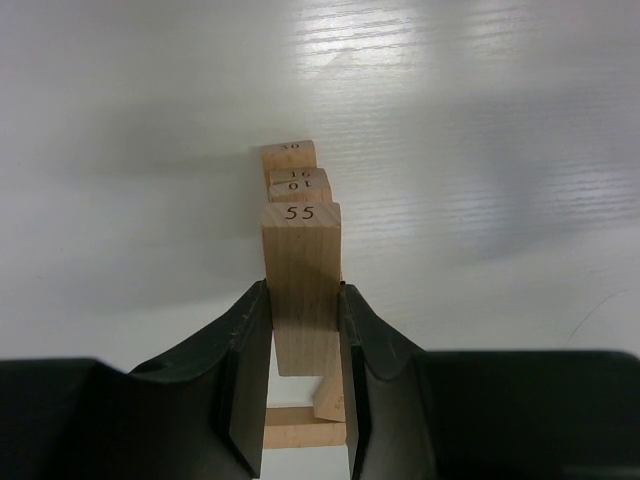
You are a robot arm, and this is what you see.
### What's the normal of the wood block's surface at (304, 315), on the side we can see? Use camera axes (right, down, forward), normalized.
[-0.02, 0.55, -0.83]

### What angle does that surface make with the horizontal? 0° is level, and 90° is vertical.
9 deg

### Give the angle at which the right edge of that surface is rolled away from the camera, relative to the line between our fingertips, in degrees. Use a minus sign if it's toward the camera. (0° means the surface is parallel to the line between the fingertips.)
-1

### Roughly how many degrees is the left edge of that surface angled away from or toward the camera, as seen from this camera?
away from the camera by 4 deg

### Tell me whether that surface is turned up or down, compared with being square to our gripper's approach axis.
up

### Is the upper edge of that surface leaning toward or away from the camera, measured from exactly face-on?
toward the camera

